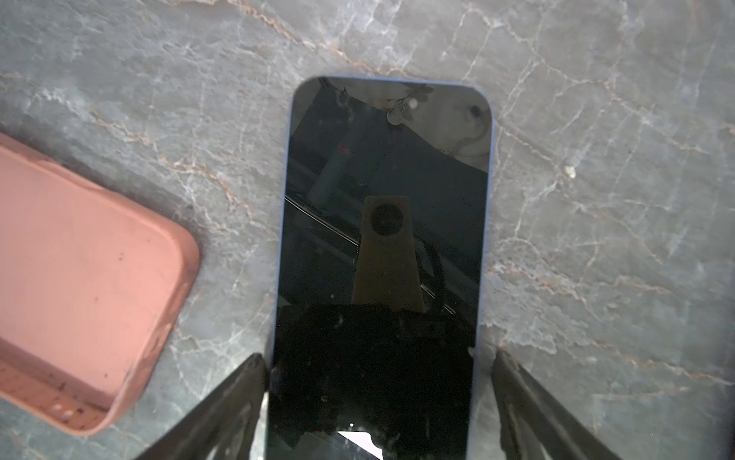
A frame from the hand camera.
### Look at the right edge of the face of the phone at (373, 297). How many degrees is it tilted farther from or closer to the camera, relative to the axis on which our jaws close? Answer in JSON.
{"direction": "none", "degrees": 0}

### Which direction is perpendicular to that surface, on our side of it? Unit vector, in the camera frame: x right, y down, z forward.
x=-0.03, y=0.03, z=-1.00

